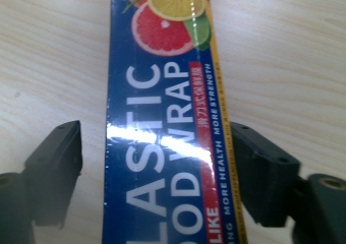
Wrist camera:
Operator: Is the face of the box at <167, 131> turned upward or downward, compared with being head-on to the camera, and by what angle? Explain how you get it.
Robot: Normal (right, down, forward): (0.14, -0.32, -0.94)
Result: Upward by 16 degrees
